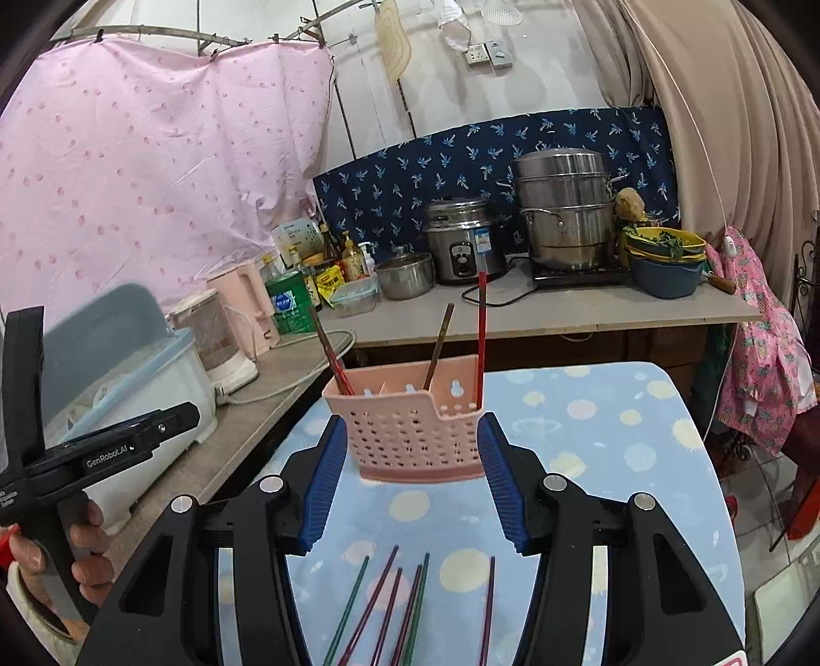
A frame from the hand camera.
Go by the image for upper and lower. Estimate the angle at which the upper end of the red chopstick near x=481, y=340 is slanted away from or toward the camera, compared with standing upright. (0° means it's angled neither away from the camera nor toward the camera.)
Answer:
away by 15°
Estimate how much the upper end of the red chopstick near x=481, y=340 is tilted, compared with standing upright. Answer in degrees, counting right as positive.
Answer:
11
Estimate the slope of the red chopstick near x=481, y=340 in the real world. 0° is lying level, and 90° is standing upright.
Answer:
72°
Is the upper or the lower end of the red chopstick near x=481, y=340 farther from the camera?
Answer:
lower
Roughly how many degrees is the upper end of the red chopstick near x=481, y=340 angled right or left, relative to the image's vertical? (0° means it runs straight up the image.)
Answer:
right by 2°
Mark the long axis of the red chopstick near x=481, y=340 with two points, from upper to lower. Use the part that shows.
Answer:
x=482, y=271 and x=478, y=409
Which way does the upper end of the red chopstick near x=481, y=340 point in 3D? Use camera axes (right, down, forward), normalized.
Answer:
x=-0.02, y=-0.98, z=-0.19
